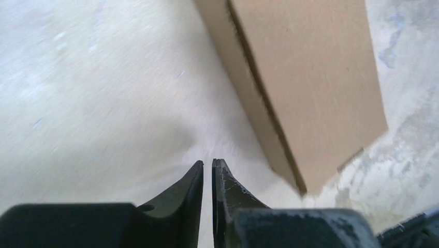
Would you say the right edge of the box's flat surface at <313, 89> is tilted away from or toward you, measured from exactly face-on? away from me
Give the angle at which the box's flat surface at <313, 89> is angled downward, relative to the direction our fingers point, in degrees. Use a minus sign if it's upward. -35
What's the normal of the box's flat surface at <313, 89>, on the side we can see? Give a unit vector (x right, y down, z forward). [0.39, 0.21, -0.90]
